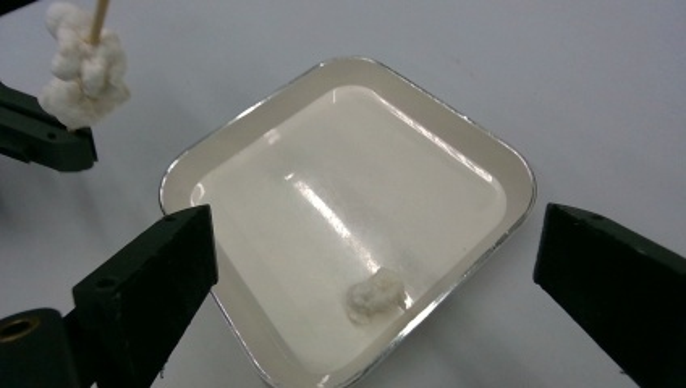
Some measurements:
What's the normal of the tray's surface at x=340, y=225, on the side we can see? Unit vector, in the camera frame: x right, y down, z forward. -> [-0.15, -0.53, -0.83]
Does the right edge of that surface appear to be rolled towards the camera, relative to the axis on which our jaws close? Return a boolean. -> true
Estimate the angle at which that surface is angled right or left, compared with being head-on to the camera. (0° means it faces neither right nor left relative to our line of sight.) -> left by 10°
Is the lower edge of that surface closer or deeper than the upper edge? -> closer
